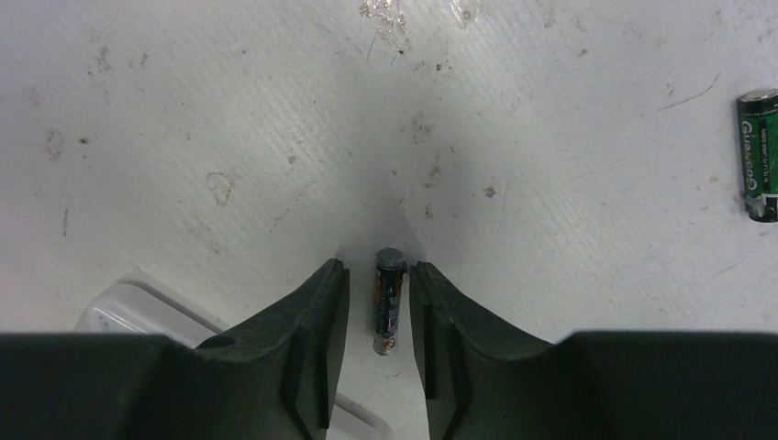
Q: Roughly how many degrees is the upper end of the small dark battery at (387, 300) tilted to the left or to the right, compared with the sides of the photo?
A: 5 deg right.
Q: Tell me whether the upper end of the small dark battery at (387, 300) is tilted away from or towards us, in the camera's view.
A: Towards.
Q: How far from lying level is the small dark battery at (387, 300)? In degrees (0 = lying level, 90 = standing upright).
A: 1 deg.
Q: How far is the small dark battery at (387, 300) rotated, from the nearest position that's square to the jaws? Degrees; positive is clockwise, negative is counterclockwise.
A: 4
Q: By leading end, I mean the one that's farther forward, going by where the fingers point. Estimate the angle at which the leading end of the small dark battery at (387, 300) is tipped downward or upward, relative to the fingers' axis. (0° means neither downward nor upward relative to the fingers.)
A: 61 deg up.
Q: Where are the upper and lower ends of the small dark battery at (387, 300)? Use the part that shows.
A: (391, 248) and (382, 354)
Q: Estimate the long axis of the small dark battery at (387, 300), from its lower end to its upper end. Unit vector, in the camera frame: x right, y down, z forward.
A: [0.07, -0.93, -0.35]
